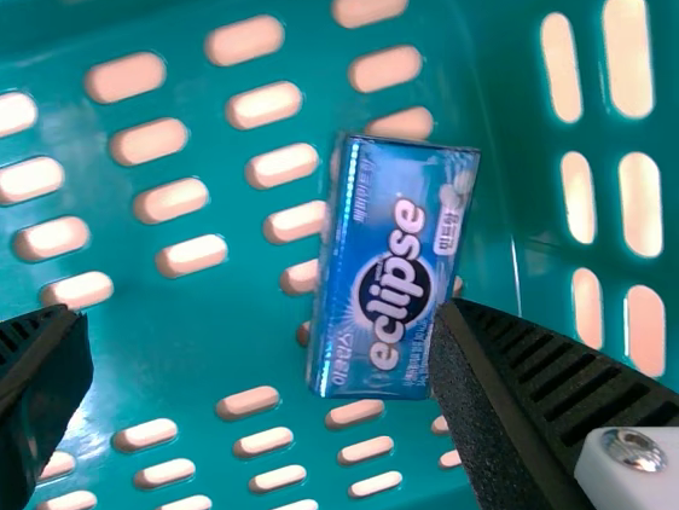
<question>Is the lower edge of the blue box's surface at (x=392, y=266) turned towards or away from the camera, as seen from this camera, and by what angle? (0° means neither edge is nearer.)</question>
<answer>17° away from the camera.</answer>
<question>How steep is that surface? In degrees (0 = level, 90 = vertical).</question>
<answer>3°.</answer>
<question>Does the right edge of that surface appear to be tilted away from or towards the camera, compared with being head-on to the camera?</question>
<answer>Away from the camera.</answer>
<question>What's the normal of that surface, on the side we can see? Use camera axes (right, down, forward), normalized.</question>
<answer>x=0.16, y=0.26, z=-0.95</answer>
